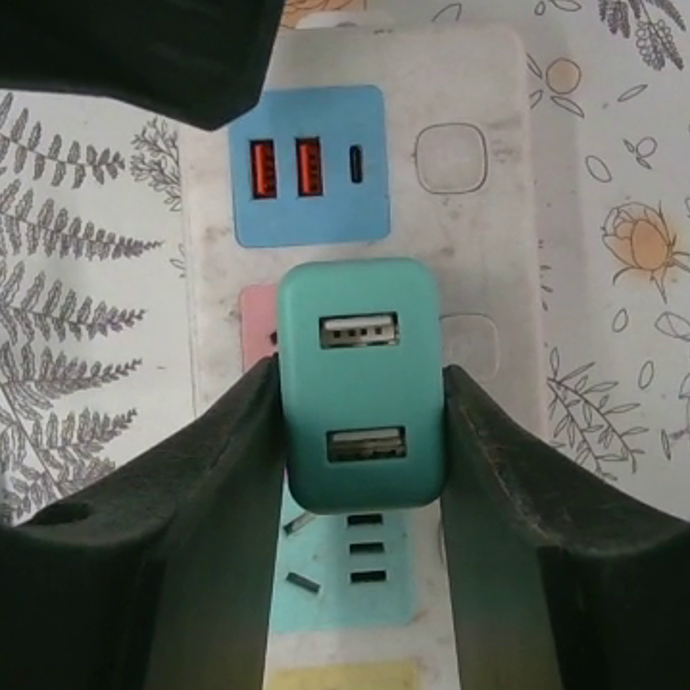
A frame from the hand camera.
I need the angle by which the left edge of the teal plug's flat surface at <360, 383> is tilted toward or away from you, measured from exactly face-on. Toward by 1 degree.
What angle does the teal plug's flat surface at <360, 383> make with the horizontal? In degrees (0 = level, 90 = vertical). 3 degrees.
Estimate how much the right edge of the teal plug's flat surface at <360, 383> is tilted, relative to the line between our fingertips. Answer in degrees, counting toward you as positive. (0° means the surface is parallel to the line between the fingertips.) -2
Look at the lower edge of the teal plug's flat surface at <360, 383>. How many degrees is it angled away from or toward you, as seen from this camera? Away by 5 degrees.
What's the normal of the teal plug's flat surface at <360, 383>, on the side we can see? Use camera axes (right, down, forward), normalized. x=0.00, y=0.03, z=-1.00
